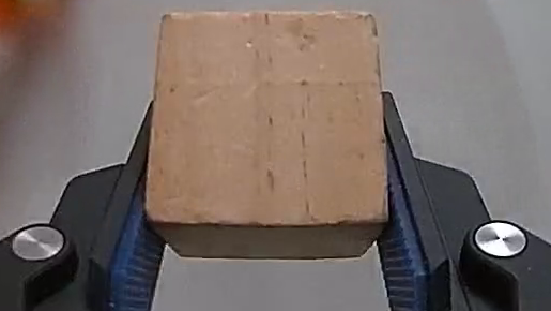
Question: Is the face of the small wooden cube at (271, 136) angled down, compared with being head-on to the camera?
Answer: no

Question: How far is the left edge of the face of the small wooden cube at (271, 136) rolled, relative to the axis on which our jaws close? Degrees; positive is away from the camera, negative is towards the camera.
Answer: 3

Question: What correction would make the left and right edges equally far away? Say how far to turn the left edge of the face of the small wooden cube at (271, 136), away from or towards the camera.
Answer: turn it 3° towards the camera

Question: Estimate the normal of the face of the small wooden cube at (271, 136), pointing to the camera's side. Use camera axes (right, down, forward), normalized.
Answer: [-0.05, -0.29, -0.96]

